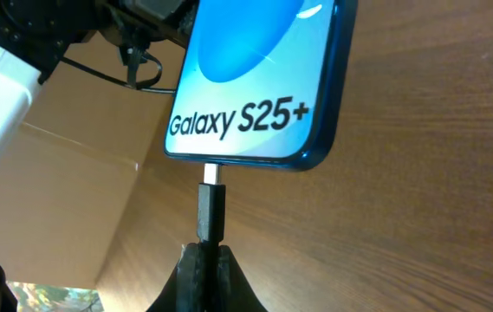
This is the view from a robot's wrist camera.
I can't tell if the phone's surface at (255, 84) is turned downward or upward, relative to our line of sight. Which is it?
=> Up.
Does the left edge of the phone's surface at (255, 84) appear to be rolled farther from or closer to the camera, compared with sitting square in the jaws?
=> Farther.
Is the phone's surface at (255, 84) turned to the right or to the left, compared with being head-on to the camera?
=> Left.
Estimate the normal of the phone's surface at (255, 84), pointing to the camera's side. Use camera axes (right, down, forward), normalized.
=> (-0.65, -0.23, -0.72)
